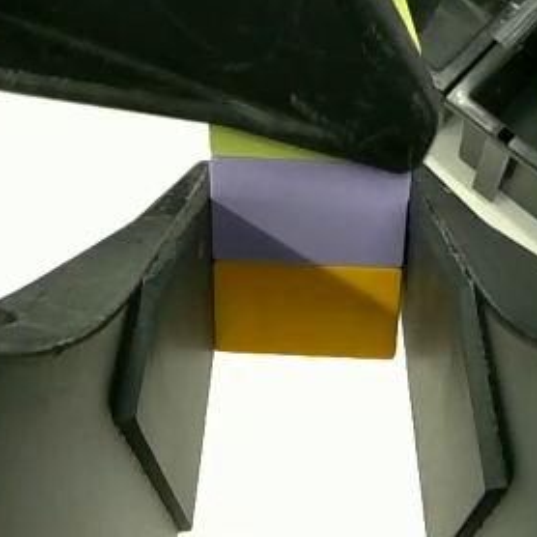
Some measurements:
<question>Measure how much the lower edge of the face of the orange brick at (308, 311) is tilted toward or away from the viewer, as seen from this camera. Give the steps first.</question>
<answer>Normal (right, down, forward): [-0.06, 0.58, -0.81]
Result: away by 38 degrees</answer>
